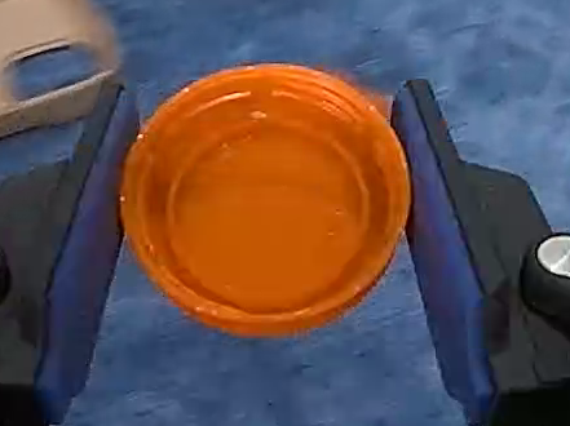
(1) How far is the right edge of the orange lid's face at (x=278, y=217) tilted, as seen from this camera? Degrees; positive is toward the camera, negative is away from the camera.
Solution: 7
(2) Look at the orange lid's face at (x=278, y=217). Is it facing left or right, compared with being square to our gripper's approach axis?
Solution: Left.
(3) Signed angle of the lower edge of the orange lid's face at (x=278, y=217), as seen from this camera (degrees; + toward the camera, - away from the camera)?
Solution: -2
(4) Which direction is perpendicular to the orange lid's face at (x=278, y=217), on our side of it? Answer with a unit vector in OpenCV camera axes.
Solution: [-0.12, 0.03, -0.99]
